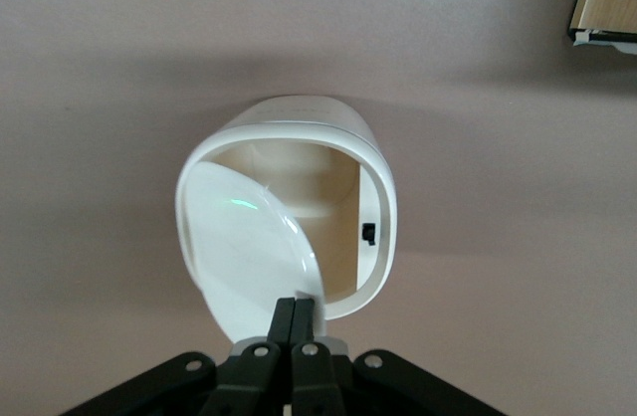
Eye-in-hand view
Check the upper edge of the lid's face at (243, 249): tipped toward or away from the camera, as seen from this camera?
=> toward the camera
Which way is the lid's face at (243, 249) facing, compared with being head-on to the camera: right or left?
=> left
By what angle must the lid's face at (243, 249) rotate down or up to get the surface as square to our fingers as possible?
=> turn it 10 degrees up
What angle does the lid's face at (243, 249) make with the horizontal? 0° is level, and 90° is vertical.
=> 29 degrees
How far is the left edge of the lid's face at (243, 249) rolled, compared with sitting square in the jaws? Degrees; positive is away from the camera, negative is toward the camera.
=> 31
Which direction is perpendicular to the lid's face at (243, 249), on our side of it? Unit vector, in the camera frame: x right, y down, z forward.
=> x=-0.53, y=0.33, z=-0.79
